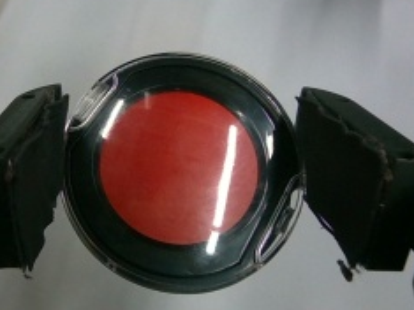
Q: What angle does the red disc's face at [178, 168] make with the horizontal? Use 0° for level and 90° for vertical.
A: 5°
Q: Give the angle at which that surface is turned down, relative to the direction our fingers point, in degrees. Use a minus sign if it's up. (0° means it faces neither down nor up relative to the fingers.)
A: -44
